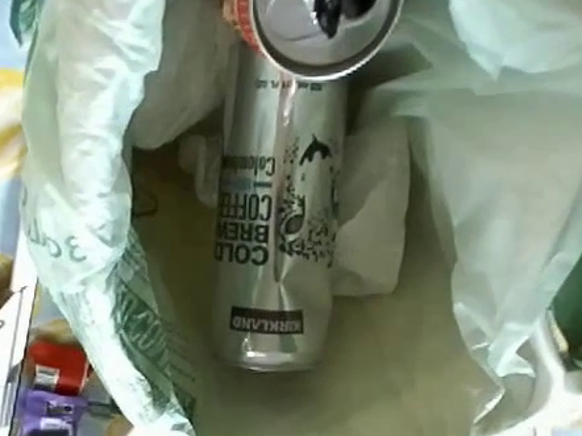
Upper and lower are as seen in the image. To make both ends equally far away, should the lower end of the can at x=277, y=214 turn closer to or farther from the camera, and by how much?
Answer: turn it 5 degrees closer to the camera
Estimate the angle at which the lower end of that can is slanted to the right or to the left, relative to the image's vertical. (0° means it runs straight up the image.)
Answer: 2 degrees left
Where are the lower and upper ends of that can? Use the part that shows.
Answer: x=273, y=370 and x=281, y=50
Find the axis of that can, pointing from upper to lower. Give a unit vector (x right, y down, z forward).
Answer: (-0.02, 1.00, 0.08)
